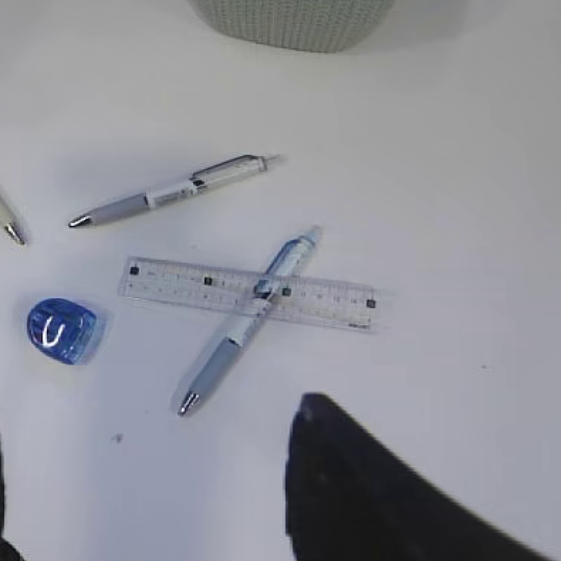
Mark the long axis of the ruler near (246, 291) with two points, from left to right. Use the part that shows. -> (121, 275) and (378, 309)
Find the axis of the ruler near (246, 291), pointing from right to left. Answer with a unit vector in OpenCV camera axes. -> [-0.99, -0.13, 0.00]
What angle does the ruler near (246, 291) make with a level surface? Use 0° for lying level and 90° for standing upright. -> 2°.
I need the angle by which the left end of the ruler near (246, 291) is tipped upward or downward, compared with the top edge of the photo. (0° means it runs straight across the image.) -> Upward by 7°.
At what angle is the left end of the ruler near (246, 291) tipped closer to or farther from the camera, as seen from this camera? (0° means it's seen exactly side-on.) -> Farther from the camera by 3°.
